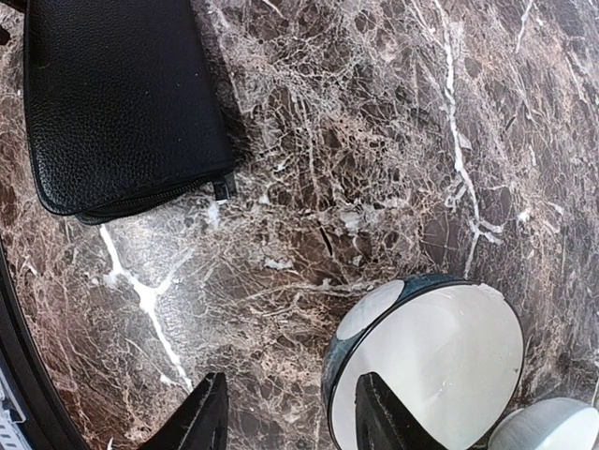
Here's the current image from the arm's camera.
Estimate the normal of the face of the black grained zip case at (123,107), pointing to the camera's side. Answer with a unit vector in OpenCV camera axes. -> x=0.45, y=-0.07, z=-0.89
